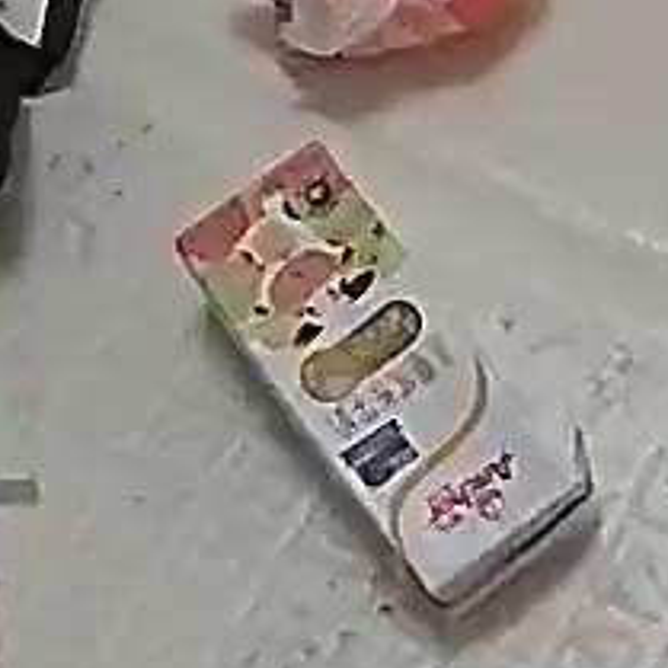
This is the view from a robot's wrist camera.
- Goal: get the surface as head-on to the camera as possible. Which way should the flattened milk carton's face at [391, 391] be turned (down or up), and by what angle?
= Turn it 17° down
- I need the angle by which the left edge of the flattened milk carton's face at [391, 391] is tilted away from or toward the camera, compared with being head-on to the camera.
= 12° away
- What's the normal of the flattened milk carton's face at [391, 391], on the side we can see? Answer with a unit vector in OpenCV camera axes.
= [-0.23, -0.31, -0.92]
